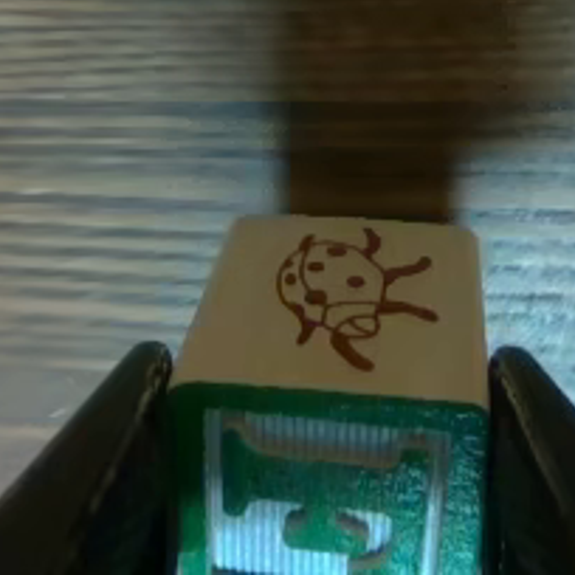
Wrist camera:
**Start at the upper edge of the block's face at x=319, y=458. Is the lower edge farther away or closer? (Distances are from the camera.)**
farther away

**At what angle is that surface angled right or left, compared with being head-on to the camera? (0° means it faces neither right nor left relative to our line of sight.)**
5° left

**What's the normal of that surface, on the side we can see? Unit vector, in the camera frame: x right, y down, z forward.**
(-0.10, 0.48, -0.87)

